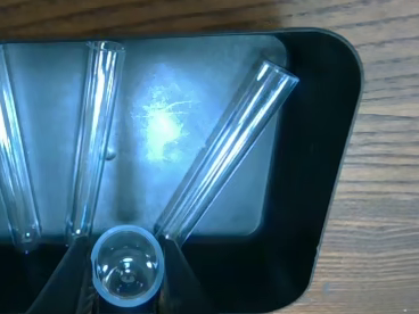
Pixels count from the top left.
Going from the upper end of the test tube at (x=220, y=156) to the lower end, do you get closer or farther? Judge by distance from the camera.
Farther.
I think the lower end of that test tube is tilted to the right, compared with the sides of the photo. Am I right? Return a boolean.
False
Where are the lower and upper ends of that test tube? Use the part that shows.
(x=164, y=241) and (x=278, y=66)
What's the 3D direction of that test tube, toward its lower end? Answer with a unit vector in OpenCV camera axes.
x=-0.49, y=0.79, z=0.36
